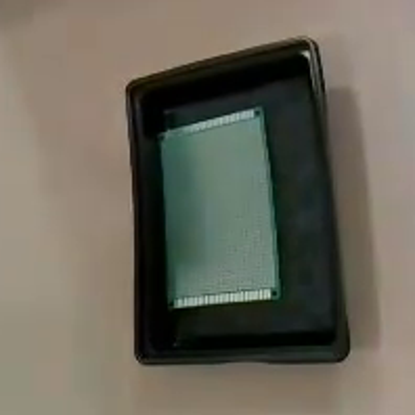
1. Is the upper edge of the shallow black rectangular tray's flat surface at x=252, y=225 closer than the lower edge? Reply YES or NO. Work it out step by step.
Normal (right, down, forward): [-0.44, -0.27, -0.86]
Result: NO
